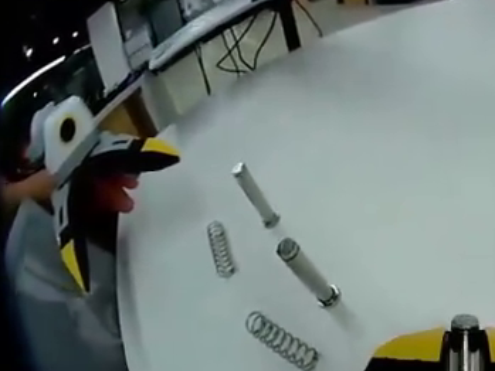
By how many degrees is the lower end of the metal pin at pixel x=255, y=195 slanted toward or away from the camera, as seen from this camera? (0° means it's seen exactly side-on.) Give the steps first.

Ends: lower x=275, y=224; upper x=236, y=165
Axis, upper to lower (right, down, forward): (0.49, 0.69, 0.54)
Result: 36 deg away.

